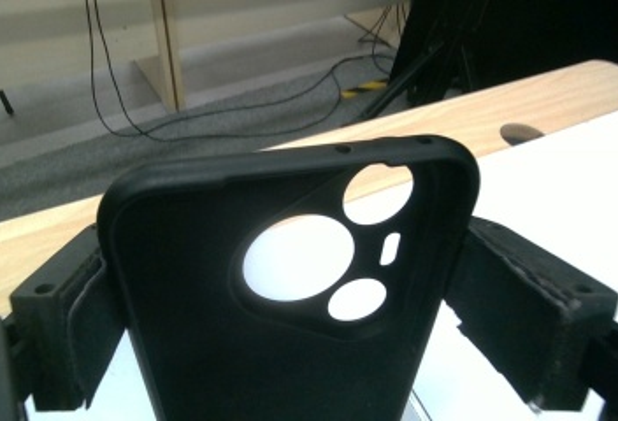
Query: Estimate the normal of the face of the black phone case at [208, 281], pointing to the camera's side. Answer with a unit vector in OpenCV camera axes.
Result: (0.27, 0.48, -0.84)
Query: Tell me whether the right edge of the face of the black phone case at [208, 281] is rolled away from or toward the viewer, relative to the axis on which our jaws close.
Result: away
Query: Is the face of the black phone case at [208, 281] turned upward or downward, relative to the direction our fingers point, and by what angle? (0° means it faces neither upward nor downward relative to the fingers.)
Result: 10° down
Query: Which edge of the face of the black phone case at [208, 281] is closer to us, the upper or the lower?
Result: upper
